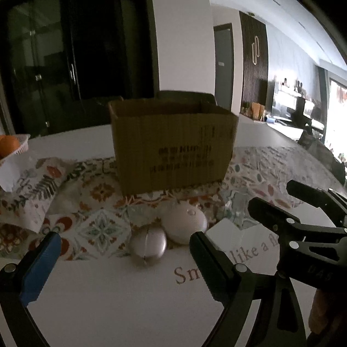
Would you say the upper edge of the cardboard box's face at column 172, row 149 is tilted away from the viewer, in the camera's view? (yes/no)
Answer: no
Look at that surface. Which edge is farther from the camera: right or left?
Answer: right
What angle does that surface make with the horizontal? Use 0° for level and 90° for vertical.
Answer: 89°
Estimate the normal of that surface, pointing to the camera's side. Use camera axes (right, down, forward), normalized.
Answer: (0.33, 0.58, -0.74)
